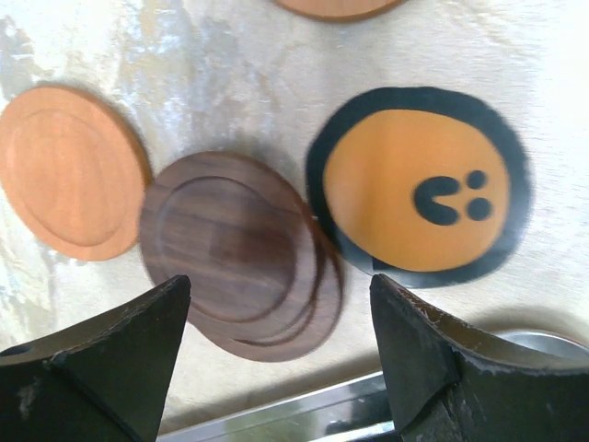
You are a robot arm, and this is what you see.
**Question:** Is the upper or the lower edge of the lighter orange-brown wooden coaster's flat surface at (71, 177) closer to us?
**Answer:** Upper

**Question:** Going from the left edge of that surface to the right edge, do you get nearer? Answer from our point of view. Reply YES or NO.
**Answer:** YES

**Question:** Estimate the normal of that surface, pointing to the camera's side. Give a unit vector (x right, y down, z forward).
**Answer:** [-0.25, 0.34, -0.91]

